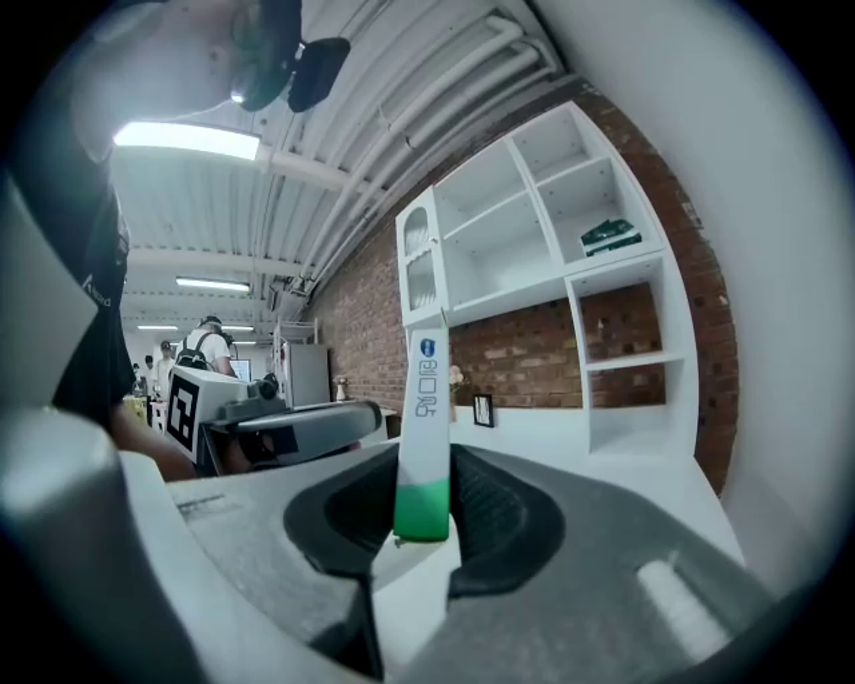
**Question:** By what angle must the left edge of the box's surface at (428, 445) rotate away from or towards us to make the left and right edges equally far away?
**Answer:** turn it towards us by 4°

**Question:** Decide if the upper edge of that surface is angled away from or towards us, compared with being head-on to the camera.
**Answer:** away from us

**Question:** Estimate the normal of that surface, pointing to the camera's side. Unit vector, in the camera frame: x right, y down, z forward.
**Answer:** (-0.07, -0.66, -0.75)

